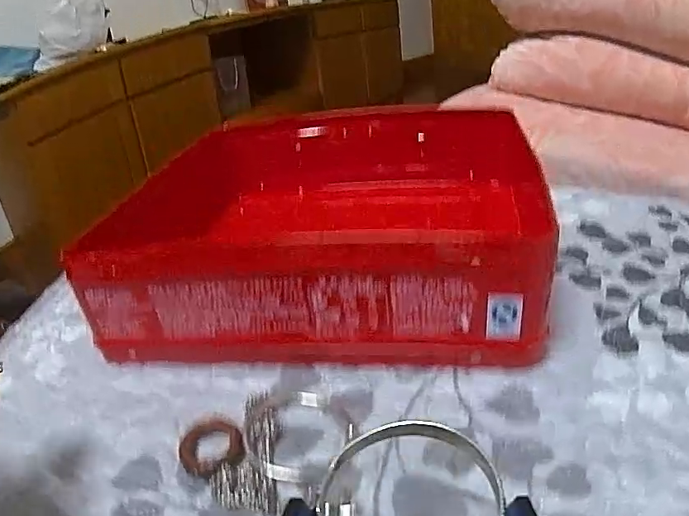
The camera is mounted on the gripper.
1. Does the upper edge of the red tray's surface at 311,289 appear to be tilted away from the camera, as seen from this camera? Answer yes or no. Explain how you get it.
Normal (right, down, forward): [-0.19, 0.48, -0.86]
Result: no
